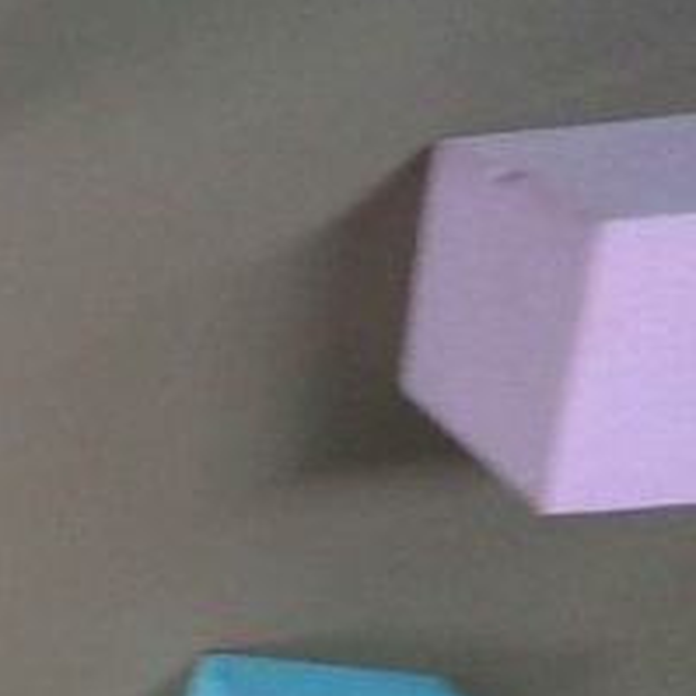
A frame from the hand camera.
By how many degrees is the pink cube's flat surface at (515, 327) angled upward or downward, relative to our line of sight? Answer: down by 7°
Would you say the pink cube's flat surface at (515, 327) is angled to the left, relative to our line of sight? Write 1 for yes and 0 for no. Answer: 1
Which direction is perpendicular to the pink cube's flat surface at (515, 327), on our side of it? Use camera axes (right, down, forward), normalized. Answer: [-0.92, 0.06, -0.40]
